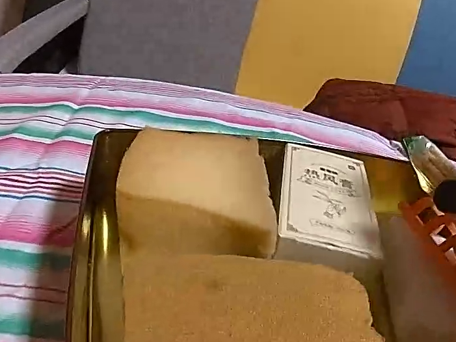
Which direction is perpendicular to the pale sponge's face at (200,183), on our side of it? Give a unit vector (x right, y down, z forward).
x=0.22, y=-0.80, z=-0.56
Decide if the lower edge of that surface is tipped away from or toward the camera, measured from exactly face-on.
toward
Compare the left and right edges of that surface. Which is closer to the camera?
left
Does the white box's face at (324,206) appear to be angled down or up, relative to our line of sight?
up
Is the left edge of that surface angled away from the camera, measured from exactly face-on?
no
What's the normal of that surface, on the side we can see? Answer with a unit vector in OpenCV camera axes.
x=0.18, y=-0.83, z=-0.53
